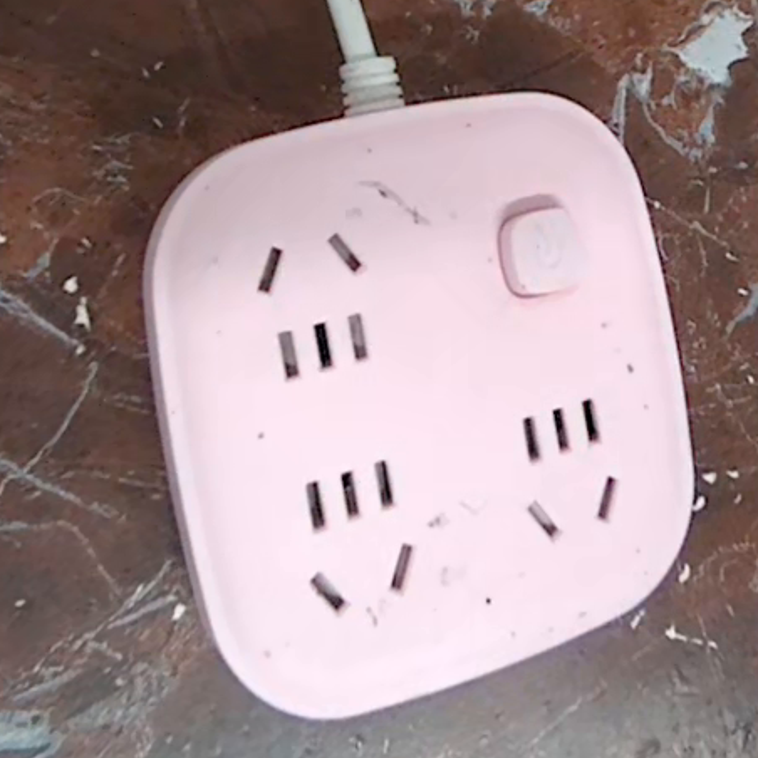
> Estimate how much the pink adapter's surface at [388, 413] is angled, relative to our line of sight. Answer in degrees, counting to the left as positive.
-16
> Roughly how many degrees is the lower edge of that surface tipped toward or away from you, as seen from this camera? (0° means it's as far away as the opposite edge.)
7 degrees away
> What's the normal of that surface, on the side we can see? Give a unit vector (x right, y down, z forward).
(0.27, 0.09, -0.96)
